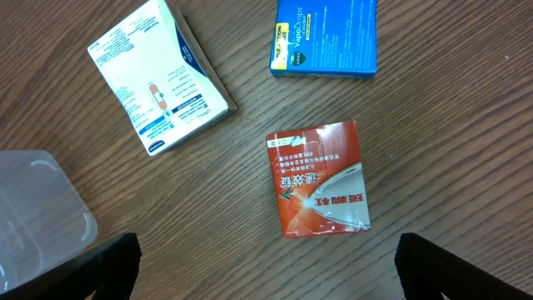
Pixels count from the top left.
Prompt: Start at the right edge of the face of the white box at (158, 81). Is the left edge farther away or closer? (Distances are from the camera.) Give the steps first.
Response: Normal (right, down, forward): (-0.08, 0.04, -1.00)
Result: Farther away

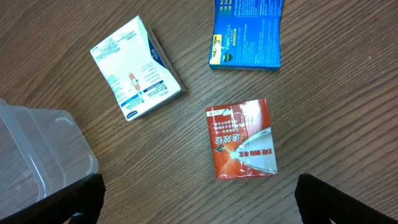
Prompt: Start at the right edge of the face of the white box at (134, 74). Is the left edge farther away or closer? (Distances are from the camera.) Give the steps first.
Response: Normal (right, down, forward): (-0.08, -0.08, -0.99)
Result: Farther away

